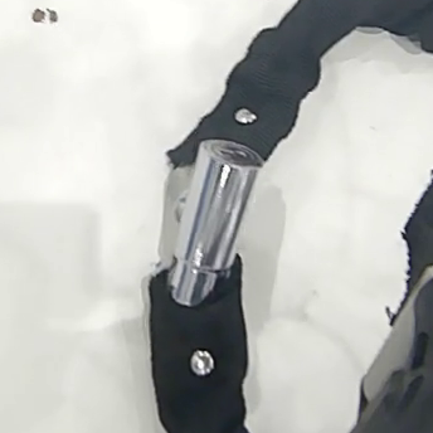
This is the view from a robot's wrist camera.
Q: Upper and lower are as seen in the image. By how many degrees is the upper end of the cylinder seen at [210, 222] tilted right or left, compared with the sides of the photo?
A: right by 15°
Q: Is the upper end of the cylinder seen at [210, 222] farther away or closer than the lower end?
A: closer
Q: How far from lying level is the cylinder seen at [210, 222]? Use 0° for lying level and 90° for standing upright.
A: 23°
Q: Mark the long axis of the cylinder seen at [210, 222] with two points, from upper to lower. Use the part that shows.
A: [231, 141] and [188, 306]
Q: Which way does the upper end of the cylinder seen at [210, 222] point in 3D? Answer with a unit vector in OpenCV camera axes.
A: [0.25, -0.92, -0.29]
